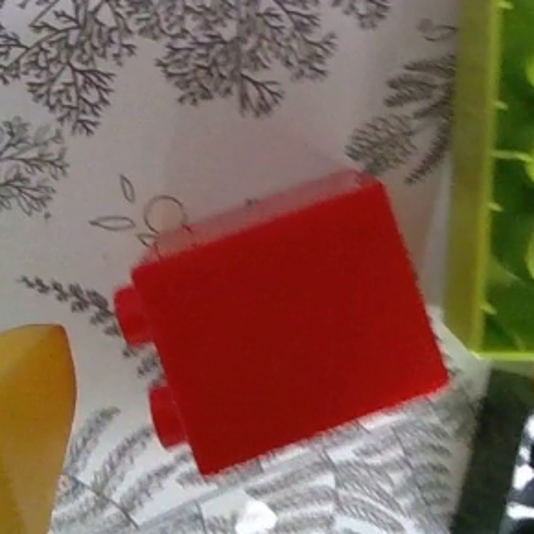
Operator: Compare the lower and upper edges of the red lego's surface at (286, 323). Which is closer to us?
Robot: the upper edge
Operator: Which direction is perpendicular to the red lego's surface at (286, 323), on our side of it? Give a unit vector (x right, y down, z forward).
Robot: x=0.02, y=0.22, z=-0.98
